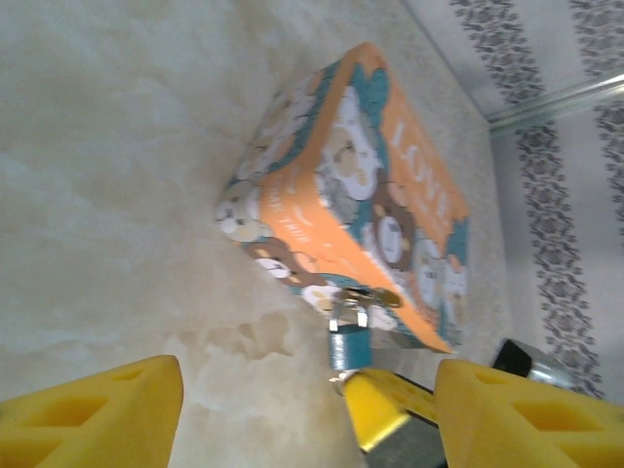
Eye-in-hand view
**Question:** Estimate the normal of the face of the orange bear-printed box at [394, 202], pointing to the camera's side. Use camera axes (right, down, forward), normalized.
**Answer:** [0.77, -0.16, -0.62]

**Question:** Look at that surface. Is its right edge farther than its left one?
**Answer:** Yes.

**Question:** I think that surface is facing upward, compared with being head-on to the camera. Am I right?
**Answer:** Yes.

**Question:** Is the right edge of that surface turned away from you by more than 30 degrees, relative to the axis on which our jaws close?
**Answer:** Yes.

